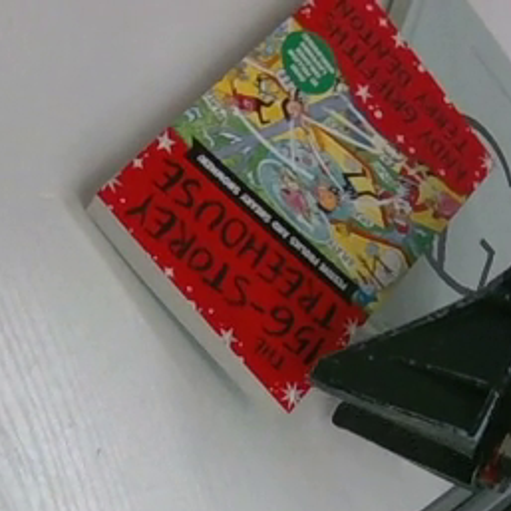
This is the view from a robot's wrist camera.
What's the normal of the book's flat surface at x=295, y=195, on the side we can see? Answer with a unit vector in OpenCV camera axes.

(0.47, -0.28, -0.84)

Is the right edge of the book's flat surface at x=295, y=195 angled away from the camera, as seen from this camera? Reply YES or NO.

YES

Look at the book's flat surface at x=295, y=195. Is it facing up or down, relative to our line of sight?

up

